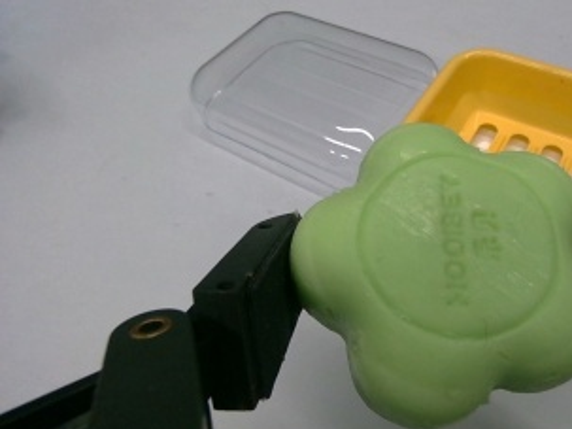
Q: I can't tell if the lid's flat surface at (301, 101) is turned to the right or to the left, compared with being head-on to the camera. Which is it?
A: to the left
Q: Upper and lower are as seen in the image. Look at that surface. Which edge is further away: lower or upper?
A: the upper edge
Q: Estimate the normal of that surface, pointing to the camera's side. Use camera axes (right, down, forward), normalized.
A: x=-0.27, y=-0.56, z=-0.79
